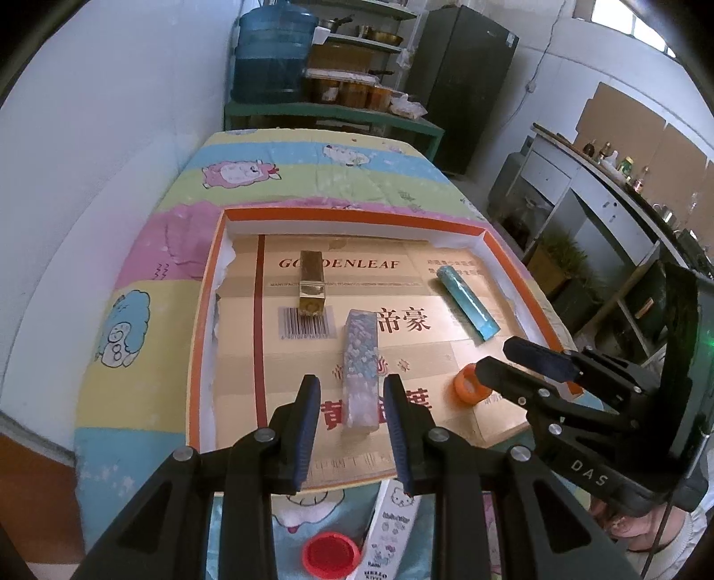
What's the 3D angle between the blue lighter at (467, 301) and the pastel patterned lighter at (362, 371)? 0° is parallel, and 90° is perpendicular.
29°.
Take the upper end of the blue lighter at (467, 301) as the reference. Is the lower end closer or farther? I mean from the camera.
Closer.
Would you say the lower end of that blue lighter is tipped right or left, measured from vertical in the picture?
Right.
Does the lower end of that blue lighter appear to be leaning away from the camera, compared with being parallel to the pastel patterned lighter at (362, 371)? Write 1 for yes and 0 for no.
1
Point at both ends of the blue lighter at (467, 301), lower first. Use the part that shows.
(492, 337) and (441, 266)
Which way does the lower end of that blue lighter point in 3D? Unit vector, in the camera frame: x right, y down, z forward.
(0.44, 0.76, -0.48)
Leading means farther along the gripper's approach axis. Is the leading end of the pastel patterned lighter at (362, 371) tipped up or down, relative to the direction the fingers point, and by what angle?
41° up.
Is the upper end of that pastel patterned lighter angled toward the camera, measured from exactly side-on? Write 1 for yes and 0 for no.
0
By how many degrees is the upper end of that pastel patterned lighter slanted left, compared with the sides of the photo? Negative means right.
-2
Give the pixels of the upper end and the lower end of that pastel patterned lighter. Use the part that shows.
(363, 310) and (360, 432)
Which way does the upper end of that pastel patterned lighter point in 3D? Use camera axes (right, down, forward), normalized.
(0.03, -0.78, 0.62)
